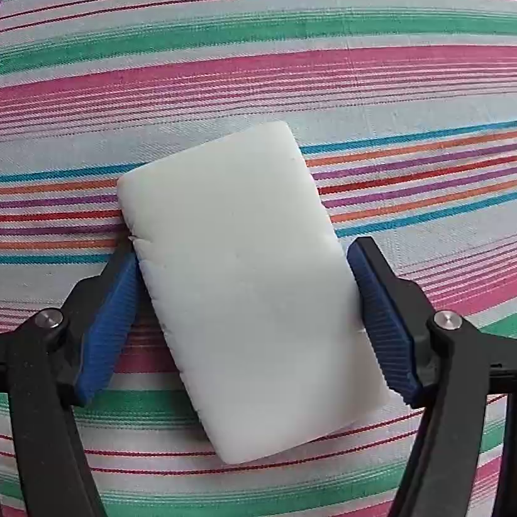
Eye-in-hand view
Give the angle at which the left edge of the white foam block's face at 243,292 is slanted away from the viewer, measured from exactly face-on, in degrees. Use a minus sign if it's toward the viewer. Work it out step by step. Normal (right, down, forward): x=0.05, y=-0.06, z=-1.00
Result: -1
